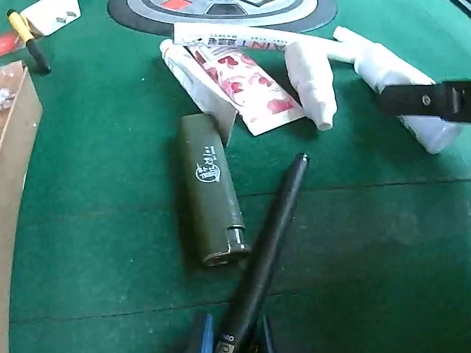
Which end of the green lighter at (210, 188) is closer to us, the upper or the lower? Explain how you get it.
Ends: upper (194, 114); lower (226, 262)
Axis, lower to upper (right, down, forward): (-0.21, -0.82, 0.54)
Result: Lower.
